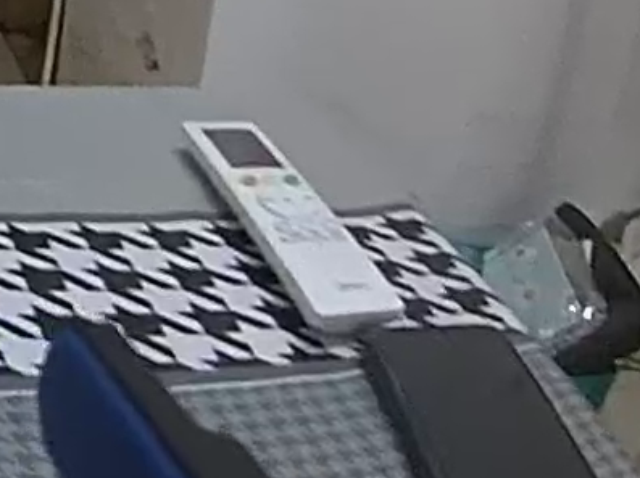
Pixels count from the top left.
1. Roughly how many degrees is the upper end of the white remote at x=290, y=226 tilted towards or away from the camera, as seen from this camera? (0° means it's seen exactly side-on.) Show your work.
Ends: upper x=196, y=113; lower x=379, y=342
Axis, lower to upper (right, down, forward): (-0.47, -0.52, 0.72)
Result: 49 degrees away
